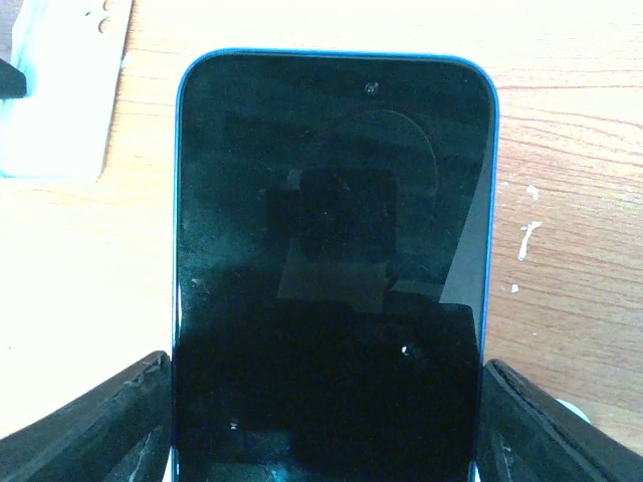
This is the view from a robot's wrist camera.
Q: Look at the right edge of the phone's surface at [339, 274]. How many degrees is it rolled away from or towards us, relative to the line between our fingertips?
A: Away by 1 degree
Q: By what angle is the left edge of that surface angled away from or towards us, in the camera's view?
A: Towards by 3 degrees
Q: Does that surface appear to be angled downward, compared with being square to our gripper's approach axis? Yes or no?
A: No
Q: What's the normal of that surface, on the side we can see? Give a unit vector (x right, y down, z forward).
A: [0.00, 0.04, -1.00]
